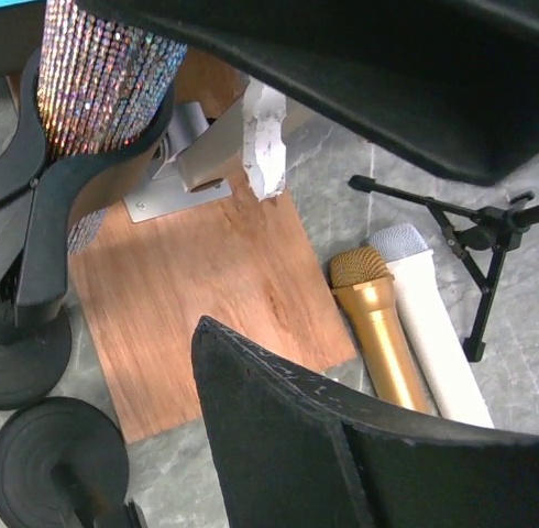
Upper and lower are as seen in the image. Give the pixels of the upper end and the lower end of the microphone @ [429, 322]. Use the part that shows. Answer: [394, 226] and [467, 429]
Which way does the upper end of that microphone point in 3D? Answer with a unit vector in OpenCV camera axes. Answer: x=-0.31, y=-0.95, z=-0.10
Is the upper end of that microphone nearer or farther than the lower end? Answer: nearer
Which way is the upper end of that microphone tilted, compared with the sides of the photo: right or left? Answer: left
